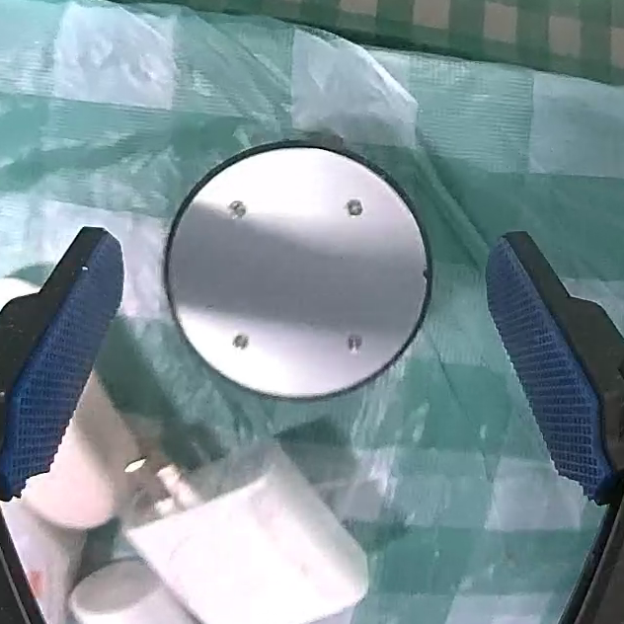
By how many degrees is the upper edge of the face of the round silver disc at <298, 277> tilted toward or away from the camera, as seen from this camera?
12 degrees toward.

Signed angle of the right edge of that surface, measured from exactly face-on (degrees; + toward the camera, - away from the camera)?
2

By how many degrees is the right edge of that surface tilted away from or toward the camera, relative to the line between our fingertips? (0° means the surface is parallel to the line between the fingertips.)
2 degrees toward.

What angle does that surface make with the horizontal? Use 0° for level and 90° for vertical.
1 degree.

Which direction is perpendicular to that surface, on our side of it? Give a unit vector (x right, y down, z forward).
[-0.01, 0.26, -0.97]

